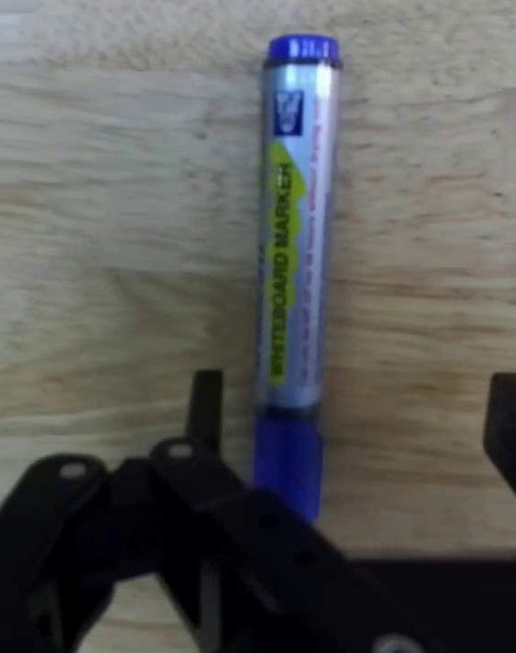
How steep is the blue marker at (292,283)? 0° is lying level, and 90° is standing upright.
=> 1 degree
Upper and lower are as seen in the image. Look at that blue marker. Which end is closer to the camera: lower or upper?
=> the upper end
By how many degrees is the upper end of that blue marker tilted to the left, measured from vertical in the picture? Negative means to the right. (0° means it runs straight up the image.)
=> -2
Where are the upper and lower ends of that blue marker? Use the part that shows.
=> (302,34) and (282,519)
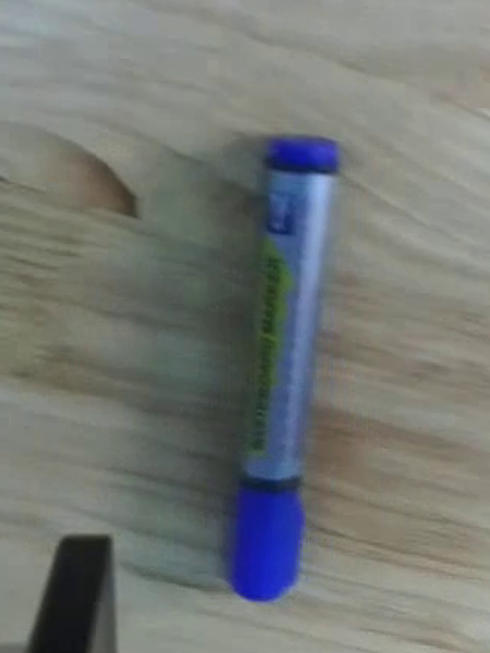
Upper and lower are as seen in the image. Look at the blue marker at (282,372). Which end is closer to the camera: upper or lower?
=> the upper end
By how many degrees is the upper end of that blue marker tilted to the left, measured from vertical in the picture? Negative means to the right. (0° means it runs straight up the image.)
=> -6
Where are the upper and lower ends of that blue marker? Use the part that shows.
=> (309,138) and (257,600)
